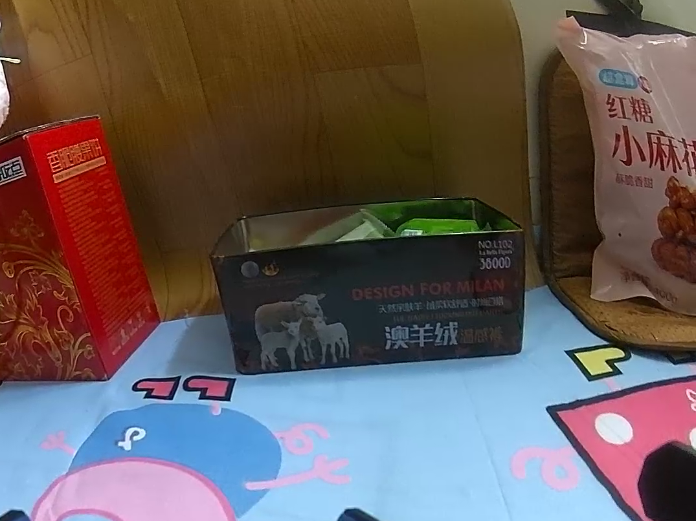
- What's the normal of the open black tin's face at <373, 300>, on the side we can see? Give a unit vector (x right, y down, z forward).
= x=0.06, y=0.28, z=-0.96
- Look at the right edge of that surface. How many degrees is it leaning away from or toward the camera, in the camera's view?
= away from the camera by 6°
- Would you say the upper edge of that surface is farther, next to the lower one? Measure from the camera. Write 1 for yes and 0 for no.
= 0
